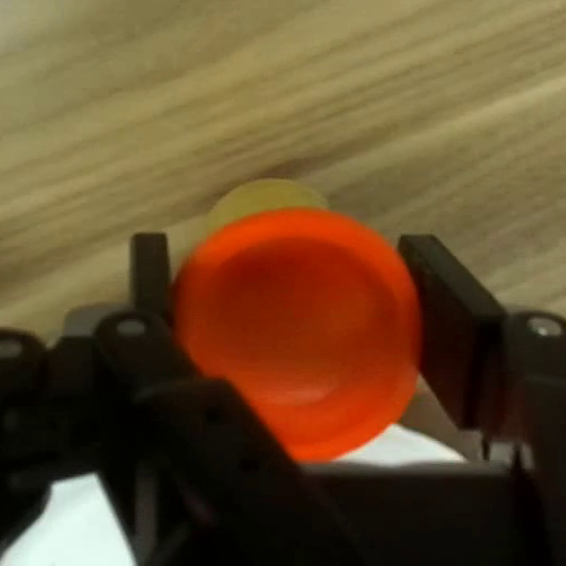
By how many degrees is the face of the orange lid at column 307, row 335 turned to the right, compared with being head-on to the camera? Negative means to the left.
6
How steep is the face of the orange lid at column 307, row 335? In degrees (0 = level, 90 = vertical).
10°
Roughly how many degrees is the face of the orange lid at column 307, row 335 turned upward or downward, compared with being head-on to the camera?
Down by 20°
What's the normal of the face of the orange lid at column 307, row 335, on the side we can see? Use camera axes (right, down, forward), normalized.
x=0.07, y=0.28, z=-0.96
